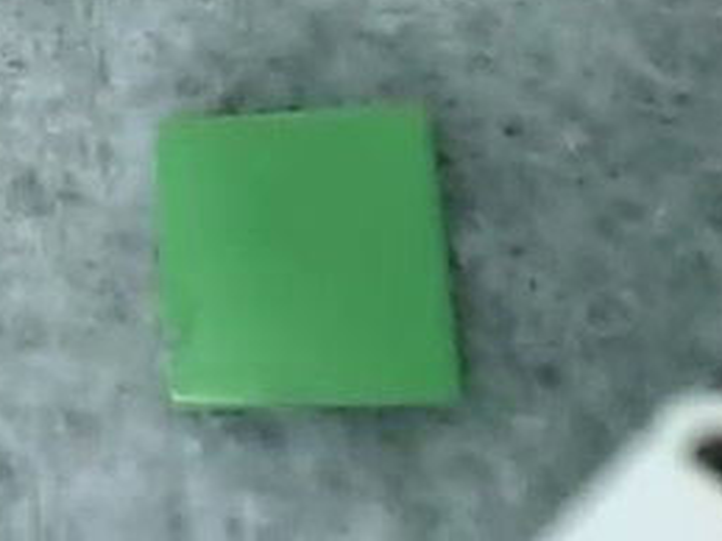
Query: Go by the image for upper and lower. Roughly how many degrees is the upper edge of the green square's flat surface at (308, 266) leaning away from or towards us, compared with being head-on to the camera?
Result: away from us by 1 degree
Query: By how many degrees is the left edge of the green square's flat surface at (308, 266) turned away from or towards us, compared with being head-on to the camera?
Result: away from us by 7 degrees
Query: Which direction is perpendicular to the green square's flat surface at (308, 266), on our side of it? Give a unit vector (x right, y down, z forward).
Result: (-0.08, -0.01, -1.00)
